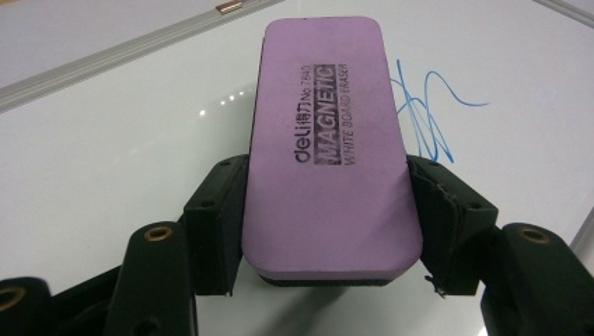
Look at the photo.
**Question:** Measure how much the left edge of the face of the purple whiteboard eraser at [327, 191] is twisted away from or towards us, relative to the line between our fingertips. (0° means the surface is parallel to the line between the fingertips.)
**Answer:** towards us by 1°

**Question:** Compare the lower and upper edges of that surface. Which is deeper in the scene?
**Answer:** the upper edge

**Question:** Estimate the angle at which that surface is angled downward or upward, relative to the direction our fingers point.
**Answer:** upward by 44°

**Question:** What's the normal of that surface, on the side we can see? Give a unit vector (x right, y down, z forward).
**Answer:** x=0.01, y=-0.44, z=-0.90

